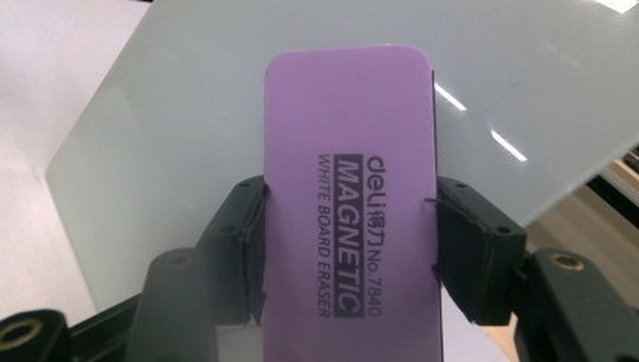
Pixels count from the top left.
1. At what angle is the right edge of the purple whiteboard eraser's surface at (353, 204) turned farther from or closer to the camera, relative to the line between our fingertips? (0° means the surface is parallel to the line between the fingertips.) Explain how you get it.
Normal (right, down, forward): (-0.10, -0.12, -0.99)
Line between the fingertips: (1.00, 0.01, 0.01)
Result: closer by 6°
